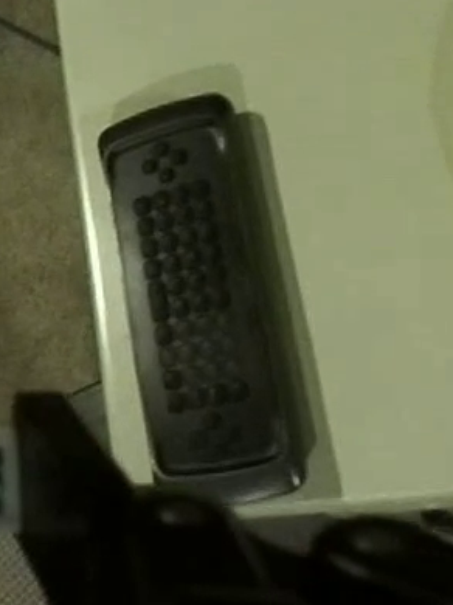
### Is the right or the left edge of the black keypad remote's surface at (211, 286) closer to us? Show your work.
Normal (right, down, forward): x=-0.27, y=-0.16, z=-0.95
Result: The right edge

